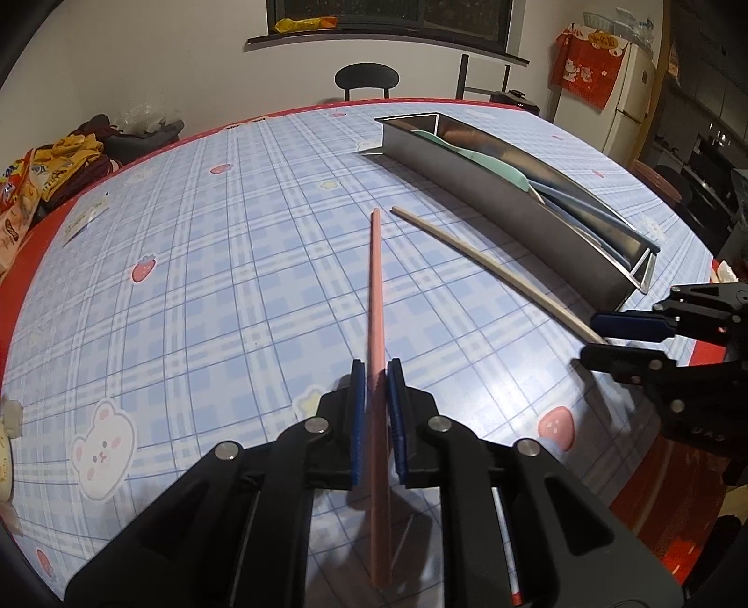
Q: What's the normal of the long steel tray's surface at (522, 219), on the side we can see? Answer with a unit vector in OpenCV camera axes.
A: x=-0.82, y=0.51, z=-0.27
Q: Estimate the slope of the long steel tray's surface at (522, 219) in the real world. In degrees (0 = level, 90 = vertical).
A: 82°
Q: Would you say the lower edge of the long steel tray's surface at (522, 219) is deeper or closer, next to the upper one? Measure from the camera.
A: deeper
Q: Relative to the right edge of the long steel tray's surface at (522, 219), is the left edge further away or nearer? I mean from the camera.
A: further away
